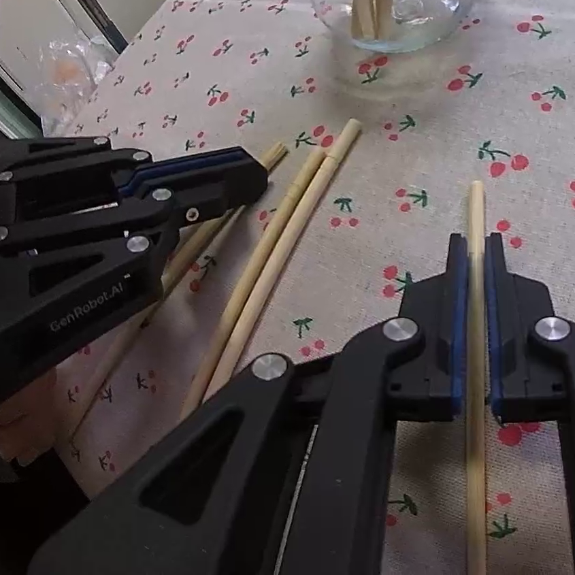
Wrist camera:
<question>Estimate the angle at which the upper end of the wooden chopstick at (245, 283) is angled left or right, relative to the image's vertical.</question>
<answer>27 degrees right</answer>
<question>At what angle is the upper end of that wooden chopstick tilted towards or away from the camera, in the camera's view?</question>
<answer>3 degrees towards the camera</answer>
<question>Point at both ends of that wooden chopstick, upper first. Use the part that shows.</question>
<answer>(321, 148) and (184, 422)</answer>
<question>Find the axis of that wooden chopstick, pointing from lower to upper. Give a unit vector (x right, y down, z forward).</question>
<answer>(0.47, -0.88, 0.00)</answer>
